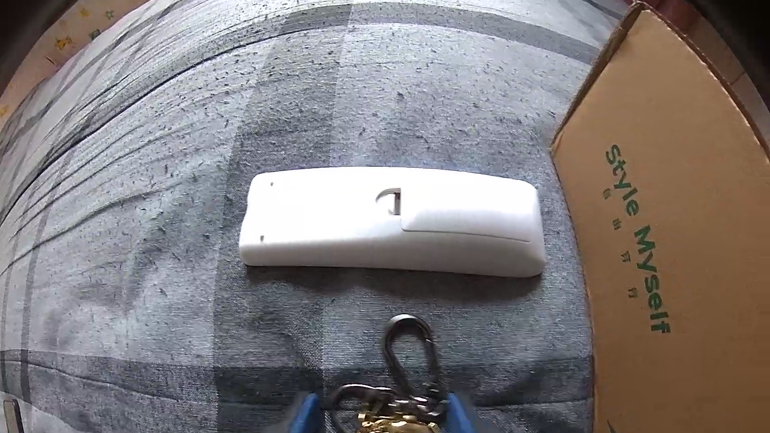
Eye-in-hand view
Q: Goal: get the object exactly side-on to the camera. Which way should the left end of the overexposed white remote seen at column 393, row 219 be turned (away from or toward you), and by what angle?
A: turn it toward me by 4°
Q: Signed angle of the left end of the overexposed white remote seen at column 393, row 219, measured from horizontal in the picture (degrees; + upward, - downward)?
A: 2
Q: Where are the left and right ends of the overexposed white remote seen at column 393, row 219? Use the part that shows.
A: column 238, row 222 and column 548, row 235
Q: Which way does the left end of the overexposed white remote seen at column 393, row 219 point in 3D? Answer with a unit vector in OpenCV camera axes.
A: [-1.00, -0.03, 0.08]
